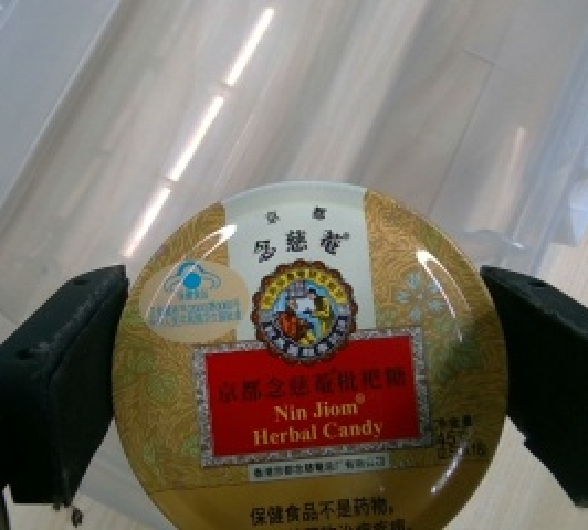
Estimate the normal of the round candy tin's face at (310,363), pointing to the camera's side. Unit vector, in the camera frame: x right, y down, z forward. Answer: (0.06, -0.03, -1.00)
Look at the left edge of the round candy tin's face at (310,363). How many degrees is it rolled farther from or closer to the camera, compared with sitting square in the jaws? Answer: farther by 1 degree
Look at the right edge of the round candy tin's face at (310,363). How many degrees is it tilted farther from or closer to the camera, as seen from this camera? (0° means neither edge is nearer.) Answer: farther by 5 degrees
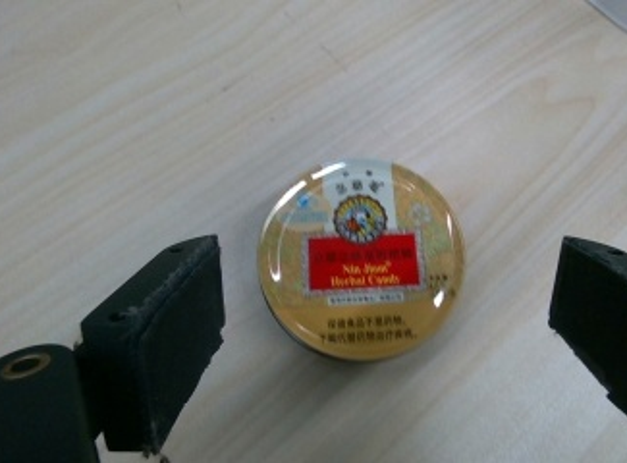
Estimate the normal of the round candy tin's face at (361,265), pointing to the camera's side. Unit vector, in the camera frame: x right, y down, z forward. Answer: (-0.05, -0.30, -0.95)
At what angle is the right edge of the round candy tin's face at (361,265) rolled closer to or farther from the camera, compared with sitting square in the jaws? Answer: farther by 2 degrees
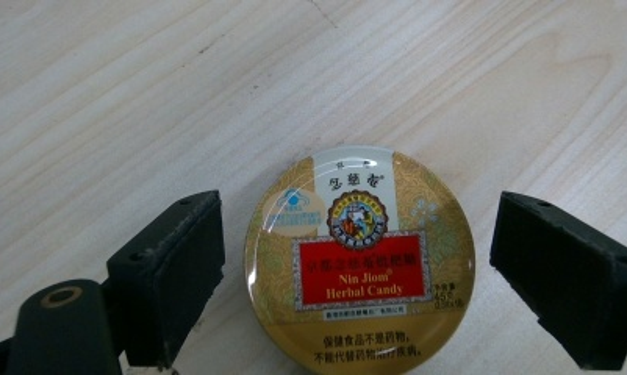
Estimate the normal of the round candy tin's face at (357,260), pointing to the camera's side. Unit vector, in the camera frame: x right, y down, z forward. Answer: (-0.02, -0.14, -0.99)
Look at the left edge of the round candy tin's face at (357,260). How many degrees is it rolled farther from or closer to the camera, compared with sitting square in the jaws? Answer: closer by 1 degree
